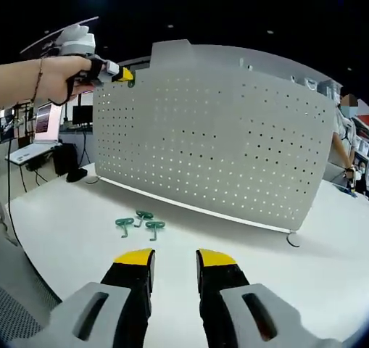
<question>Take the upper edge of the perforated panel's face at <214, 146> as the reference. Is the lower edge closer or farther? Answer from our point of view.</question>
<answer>farther</answer>
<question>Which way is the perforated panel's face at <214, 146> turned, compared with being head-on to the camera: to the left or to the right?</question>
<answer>to the left</answer>
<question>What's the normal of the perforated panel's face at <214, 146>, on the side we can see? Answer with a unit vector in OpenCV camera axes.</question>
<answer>[-0.34, 0.32, -0.89]</answer>
